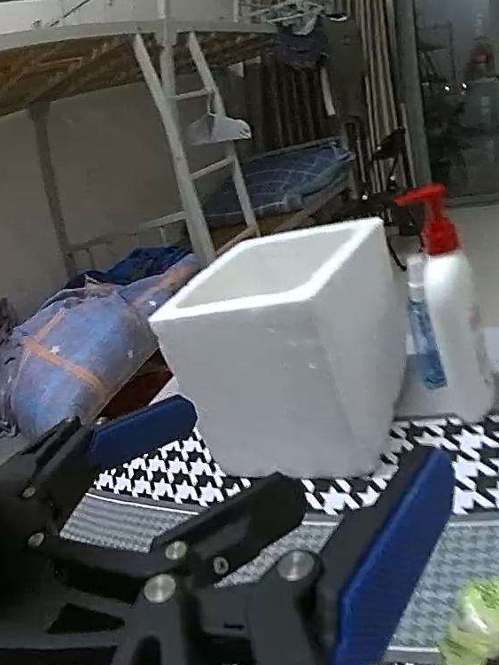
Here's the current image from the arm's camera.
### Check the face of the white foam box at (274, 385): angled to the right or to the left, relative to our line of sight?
left

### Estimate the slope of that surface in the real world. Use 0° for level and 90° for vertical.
89°

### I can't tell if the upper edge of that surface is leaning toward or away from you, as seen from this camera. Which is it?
toward

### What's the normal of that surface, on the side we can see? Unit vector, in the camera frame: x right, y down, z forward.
x=-0.47, y=0.48, z=-0.74

